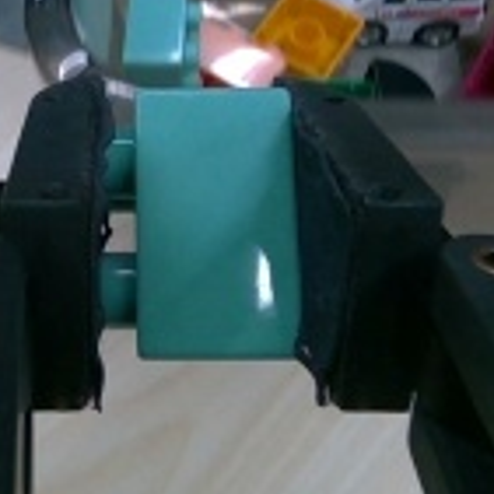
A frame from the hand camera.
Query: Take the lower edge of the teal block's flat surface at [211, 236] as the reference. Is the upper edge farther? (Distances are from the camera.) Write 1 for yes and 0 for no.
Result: 1
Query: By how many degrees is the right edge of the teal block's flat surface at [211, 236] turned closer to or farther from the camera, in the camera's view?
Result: Farther from the camera by 3°.
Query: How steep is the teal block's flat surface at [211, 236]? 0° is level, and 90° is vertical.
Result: 8°.
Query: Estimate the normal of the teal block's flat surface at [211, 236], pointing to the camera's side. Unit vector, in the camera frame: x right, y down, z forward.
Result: [0.10, -0.19, -0.98]
